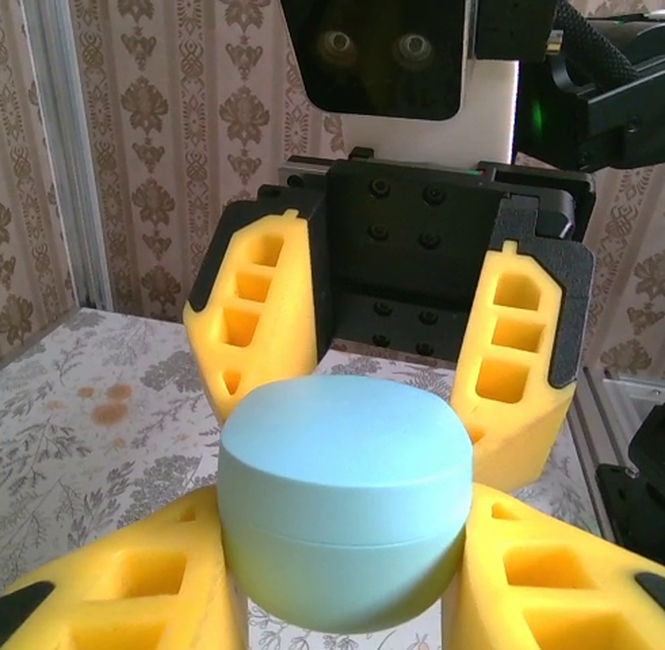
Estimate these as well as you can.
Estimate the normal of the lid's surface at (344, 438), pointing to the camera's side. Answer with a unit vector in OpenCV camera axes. [0.03, -0.95, -0.31]
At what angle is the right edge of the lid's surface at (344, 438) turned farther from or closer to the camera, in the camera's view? farther from the camera by 4°
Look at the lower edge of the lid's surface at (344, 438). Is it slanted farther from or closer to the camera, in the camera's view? closer to the camera
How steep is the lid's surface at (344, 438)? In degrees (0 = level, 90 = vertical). 12°
